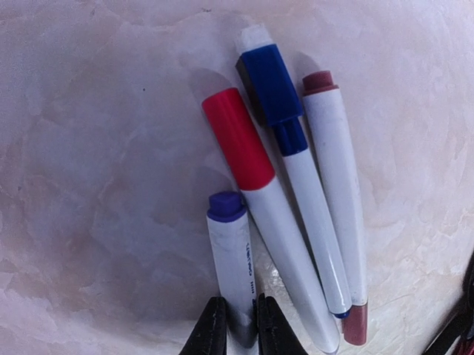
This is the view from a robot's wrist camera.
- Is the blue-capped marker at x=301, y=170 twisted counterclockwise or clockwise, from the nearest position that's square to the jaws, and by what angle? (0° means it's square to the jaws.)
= 21 degrees counterclockwise
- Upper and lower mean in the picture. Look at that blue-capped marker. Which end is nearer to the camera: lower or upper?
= upper
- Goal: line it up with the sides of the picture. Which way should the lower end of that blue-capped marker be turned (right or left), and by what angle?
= turn it 19 degrees left
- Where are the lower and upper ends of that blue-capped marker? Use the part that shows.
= x=344, y=317 and x=245, y=28
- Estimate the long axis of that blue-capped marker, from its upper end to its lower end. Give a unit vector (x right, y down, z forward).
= x=0.38, y=0.89, z=0.26
